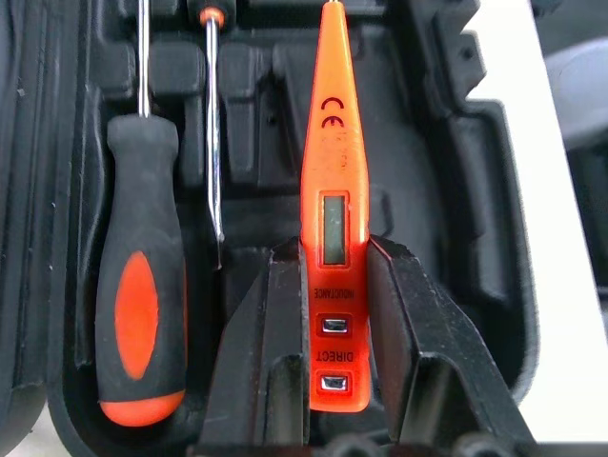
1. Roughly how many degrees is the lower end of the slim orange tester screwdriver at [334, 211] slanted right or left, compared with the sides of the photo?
1° right
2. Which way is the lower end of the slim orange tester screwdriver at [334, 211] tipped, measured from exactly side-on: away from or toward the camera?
toward
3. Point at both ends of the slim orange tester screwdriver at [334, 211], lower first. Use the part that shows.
[336, 412] and [331, 0]
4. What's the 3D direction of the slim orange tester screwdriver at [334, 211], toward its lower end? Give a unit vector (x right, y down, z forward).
[0.01, 1.00, -0.08]
